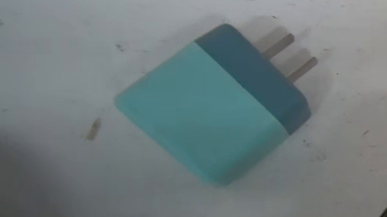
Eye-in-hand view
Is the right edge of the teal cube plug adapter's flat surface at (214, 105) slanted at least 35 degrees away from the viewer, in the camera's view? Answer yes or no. No
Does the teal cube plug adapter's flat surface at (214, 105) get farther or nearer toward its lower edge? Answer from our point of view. Nearer
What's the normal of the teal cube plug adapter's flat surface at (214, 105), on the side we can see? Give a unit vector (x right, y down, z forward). [-0.28, -0.25, -0.93]
